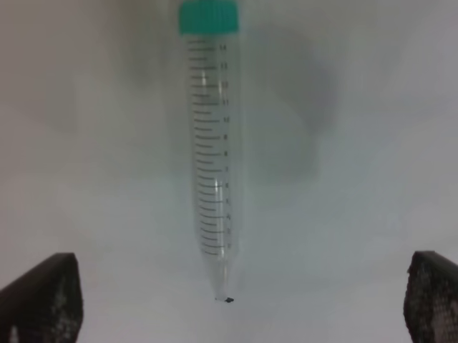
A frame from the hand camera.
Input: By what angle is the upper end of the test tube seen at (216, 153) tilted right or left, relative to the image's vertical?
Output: 1° left
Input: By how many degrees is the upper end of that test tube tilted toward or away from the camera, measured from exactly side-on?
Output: 14° toward
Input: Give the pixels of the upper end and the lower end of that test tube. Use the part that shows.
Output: (212, 0) and (218, 302)
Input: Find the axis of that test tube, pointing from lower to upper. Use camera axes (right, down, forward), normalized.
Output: (-0.01, -0.97, -0.25)
